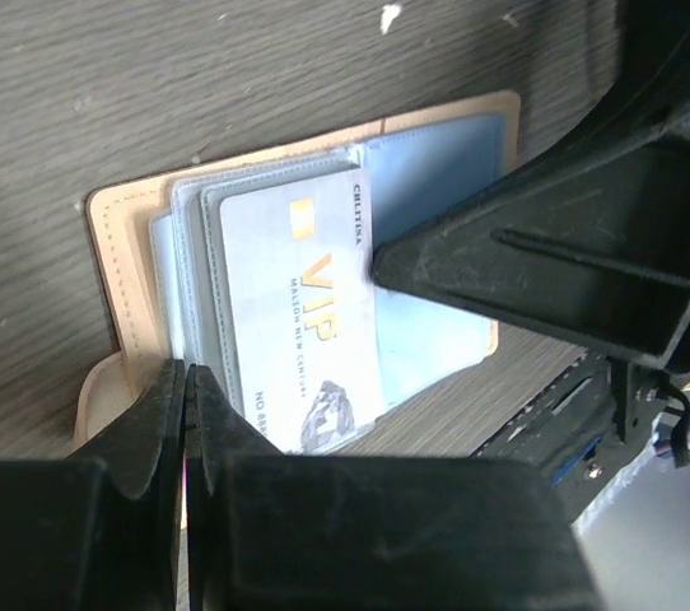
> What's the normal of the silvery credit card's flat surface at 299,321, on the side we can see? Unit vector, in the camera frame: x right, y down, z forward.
(0.69, 0.20, -0.70)
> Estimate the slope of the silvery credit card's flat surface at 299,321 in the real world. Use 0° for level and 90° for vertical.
3°
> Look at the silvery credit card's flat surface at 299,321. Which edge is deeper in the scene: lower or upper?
lower
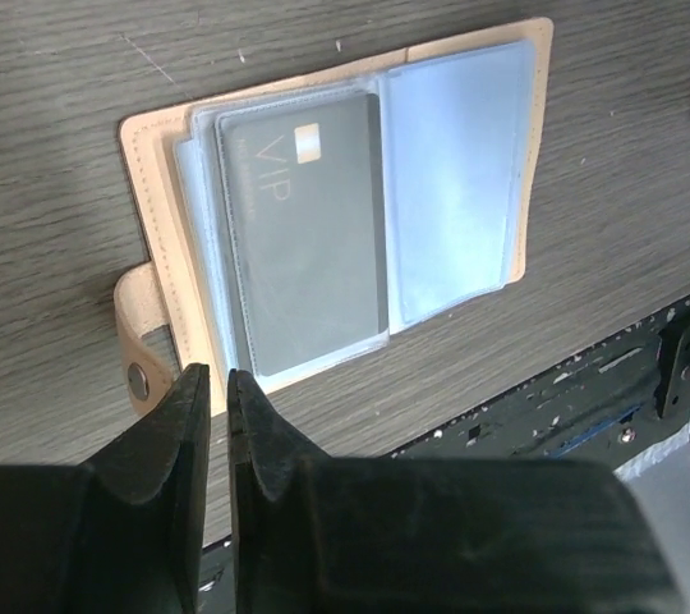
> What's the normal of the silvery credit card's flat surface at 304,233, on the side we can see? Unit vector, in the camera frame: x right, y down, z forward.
(0.54, 0.33, -0.77)
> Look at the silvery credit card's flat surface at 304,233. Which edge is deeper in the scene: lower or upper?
lower
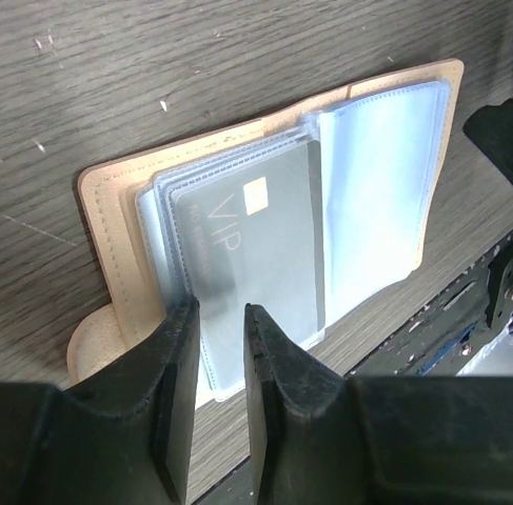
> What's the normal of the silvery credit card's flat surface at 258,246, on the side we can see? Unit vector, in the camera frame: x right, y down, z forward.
(0.65, 0.36, -0.67)
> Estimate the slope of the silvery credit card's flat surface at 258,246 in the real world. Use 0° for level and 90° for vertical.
1°
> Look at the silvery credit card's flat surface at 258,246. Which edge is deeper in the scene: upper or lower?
lower
